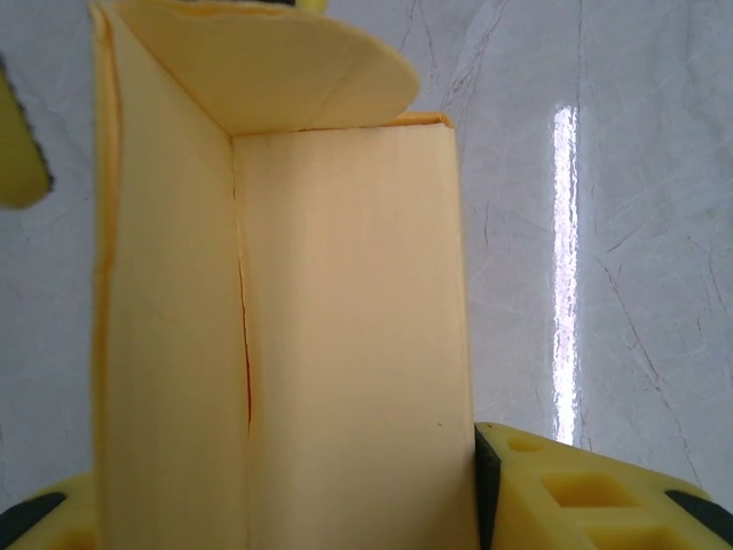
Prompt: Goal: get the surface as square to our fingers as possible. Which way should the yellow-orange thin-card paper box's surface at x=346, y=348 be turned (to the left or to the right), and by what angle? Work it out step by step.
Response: Normal (right, down, forward): (0.07, -0.03, -1.00)
Fingers: (-0.02, -0.44, 0.90)
Result: Turn it 4 deg left

